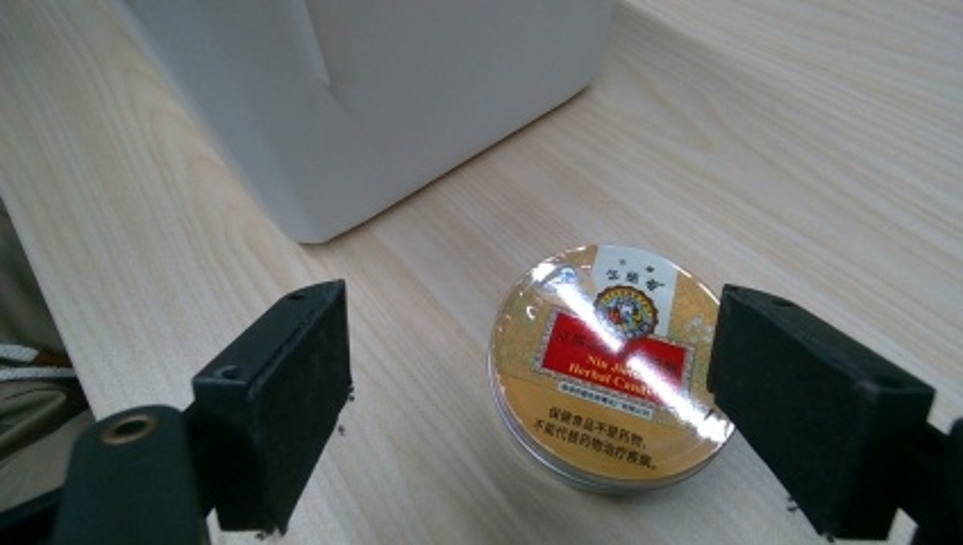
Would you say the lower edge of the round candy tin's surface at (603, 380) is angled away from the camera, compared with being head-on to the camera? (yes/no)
no
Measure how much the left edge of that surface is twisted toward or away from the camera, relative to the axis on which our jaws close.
2 degrees away
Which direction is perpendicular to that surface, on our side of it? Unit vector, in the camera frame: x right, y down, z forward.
x=-0.03, y=-0.54, z=-0.84
